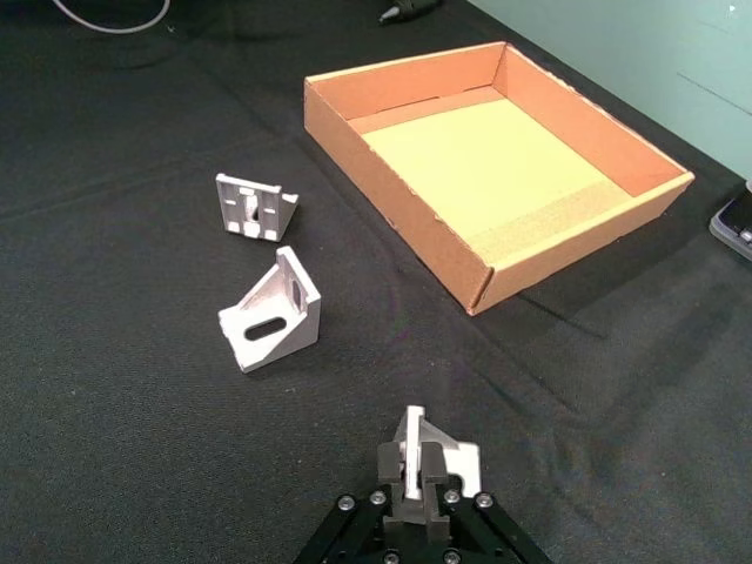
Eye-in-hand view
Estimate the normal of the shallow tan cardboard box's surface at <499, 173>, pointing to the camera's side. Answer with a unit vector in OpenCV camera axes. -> x=0.15, y=-0.61, z=-0.77
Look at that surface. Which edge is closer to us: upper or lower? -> The lower edge
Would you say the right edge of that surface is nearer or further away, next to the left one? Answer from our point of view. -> Further away
